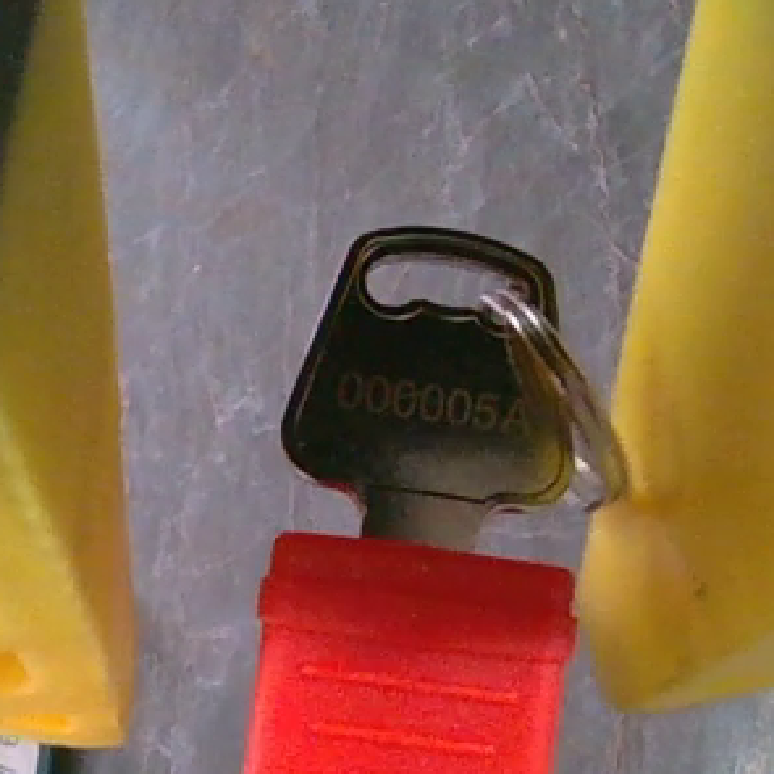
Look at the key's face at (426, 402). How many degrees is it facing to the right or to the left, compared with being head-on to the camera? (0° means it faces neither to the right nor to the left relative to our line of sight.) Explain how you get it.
Normal (right, down, forward): [0.08, -0.29, -0.95]
Result: 7 deg right
